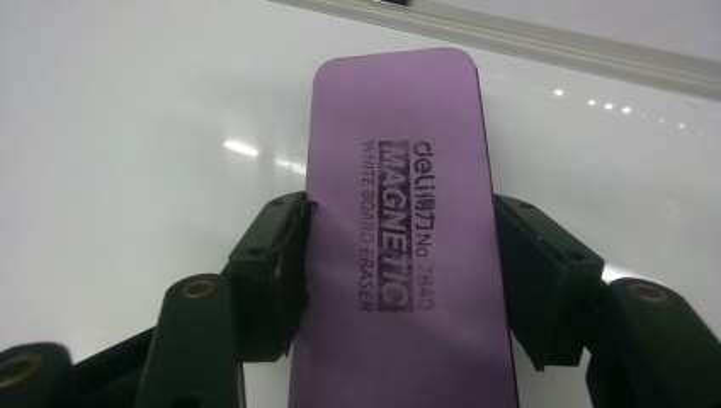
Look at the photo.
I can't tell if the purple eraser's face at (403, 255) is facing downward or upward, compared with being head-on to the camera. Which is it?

Up

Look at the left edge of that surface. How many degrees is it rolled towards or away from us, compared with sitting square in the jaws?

9° away

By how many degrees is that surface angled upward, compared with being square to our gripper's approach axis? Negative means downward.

36

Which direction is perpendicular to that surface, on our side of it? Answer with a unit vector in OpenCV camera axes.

x=-0.14, y=-0.31, z=-0.94

